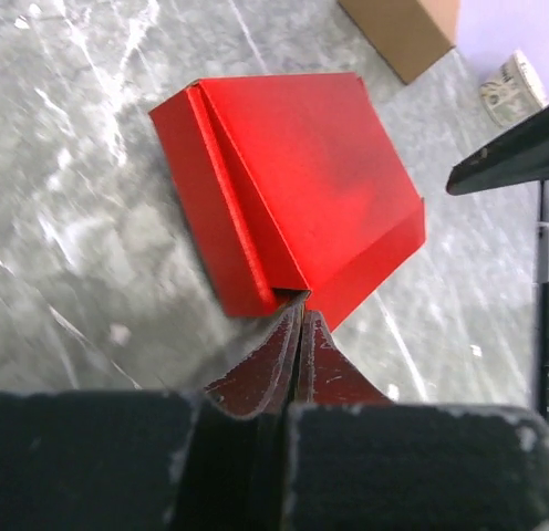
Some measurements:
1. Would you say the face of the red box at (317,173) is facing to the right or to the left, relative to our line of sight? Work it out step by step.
Normal (right, down, forward): x=0.64, y=-0.31, z=-0.70
Result: To the right.
